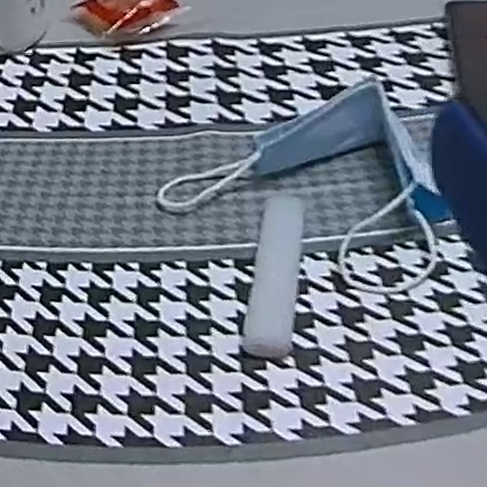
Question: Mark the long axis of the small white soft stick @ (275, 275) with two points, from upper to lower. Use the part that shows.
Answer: (285, 191) and (264, 359)

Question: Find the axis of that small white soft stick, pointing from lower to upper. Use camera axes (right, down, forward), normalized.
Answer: (0.11, -0.70, 0.70)

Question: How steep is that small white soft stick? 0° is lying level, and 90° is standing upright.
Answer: 0 degrees

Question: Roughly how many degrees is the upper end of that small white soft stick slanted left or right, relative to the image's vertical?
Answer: 7 degrees right

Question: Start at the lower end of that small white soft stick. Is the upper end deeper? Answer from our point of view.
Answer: Yes

